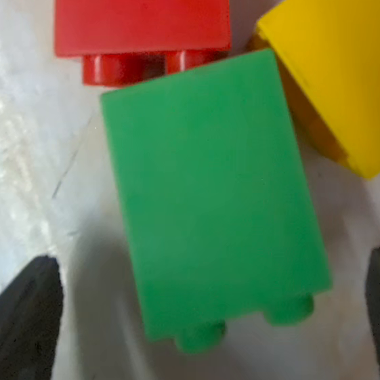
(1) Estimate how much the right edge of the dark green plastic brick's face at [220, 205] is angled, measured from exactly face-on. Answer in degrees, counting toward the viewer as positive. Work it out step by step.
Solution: Normal (right, down, forward): (-0.08, 0.17, -0.98)
Result: 1
